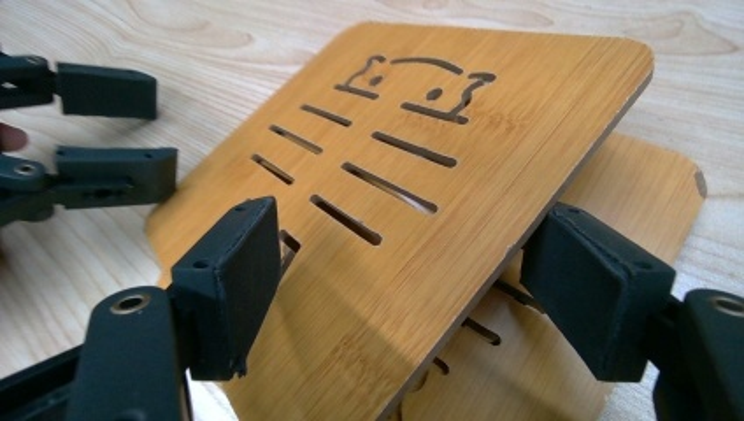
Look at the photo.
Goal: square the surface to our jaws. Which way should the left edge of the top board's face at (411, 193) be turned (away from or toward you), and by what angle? turn it 23° toward me
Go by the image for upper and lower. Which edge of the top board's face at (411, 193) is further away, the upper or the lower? upper
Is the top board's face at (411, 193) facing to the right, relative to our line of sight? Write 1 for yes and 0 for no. 0
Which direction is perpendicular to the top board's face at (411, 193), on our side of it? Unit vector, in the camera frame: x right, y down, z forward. x=-0.38, y=-0.54, z=-0.75
